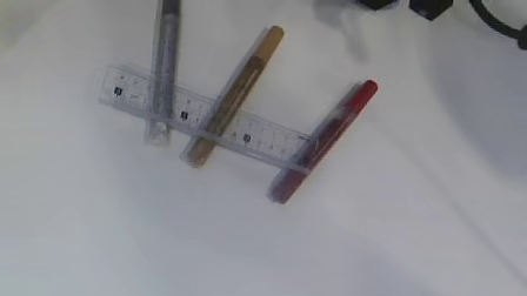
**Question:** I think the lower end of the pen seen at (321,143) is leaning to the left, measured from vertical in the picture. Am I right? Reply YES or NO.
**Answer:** YES

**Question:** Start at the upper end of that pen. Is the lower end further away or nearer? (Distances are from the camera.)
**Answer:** Nearer

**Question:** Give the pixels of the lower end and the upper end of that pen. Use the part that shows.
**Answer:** (275,201) and (372,79)

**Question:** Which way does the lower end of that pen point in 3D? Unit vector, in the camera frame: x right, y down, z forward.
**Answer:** (-0.55, 0.67, -0.51)

